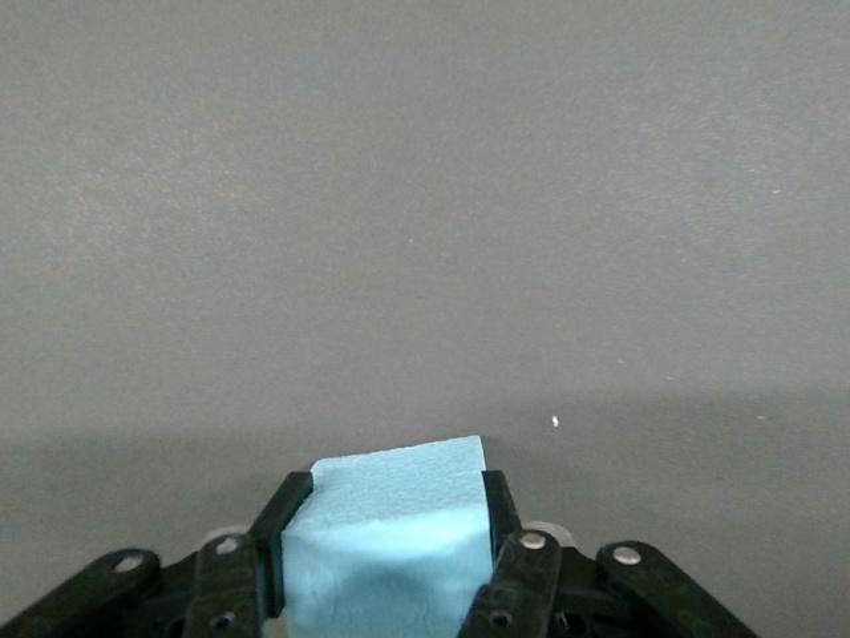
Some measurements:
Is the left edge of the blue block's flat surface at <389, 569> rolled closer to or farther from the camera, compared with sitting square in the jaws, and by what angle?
0°.
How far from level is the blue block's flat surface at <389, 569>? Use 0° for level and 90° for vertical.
3°.
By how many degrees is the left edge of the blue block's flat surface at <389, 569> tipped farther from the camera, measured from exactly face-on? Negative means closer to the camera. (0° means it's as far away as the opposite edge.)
5
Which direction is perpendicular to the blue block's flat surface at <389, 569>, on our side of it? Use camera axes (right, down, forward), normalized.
(-0.01, -0.02, -1.00)
